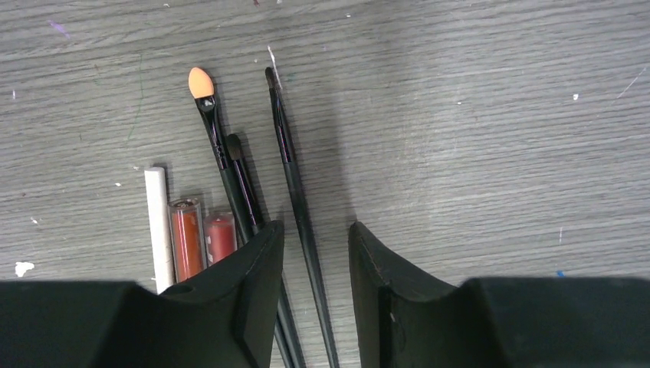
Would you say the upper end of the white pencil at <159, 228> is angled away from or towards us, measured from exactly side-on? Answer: Towards
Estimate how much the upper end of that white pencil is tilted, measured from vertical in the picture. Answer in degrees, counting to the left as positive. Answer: 6
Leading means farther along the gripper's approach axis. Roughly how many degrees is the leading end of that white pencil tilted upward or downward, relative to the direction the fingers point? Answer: Up by 58°
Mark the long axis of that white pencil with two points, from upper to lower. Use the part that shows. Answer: <153, 166> and <166, 291>
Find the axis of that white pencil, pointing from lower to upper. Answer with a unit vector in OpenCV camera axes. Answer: [0.07, -0.95, -0.30]
